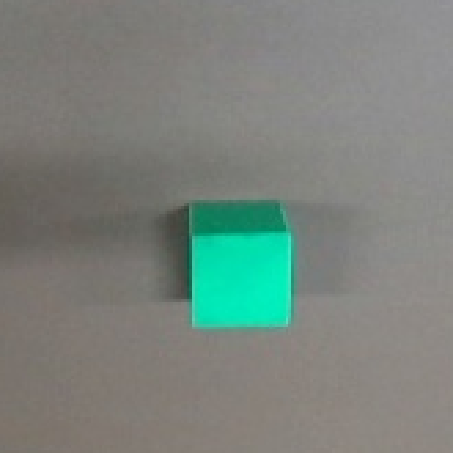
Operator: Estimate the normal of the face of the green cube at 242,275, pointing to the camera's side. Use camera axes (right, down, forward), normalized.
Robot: (-0.03, 0.28, -0.96)
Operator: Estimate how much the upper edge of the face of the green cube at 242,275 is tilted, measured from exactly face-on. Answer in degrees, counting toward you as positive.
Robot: 19
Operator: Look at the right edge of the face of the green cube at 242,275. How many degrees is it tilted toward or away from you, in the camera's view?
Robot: 1 deg toward
